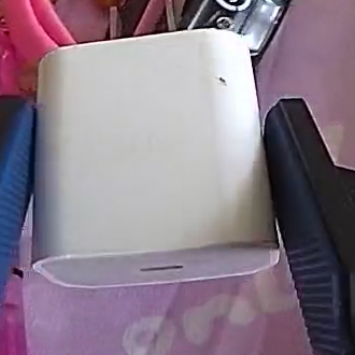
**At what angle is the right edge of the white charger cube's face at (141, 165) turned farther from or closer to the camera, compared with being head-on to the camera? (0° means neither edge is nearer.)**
6° closer to the camera

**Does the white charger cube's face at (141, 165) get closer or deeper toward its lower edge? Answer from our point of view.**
closer

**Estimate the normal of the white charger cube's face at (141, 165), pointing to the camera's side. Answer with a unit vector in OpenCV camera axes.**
[-0.05, -0.32, -0.95]

